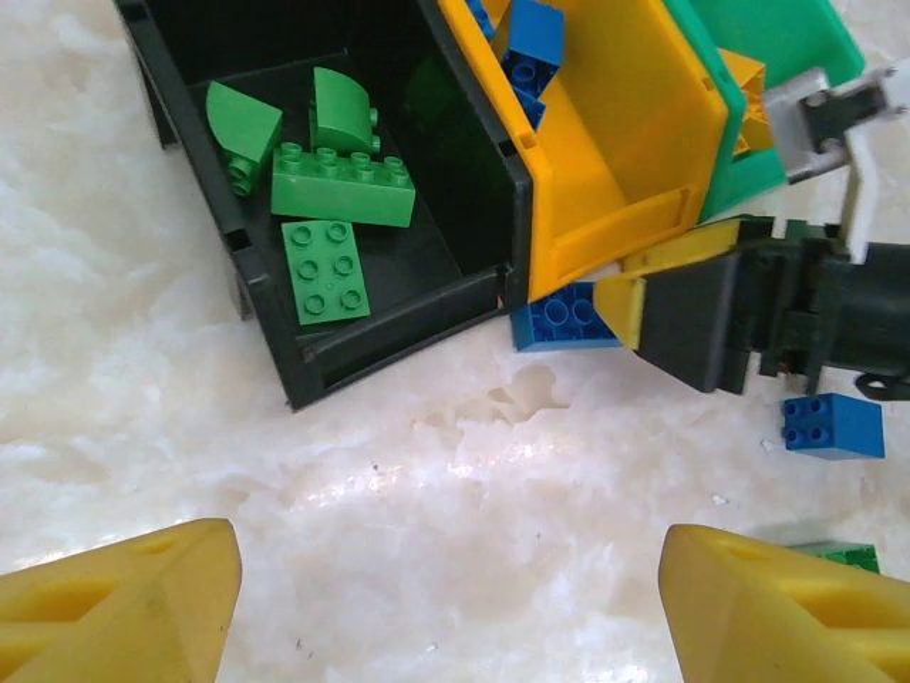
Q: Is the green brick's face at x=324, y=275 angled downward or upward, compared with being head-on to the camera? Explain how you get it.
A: Normal (right, down, forward): x=0.31, y=-0.25, z=-0.92
Result: up
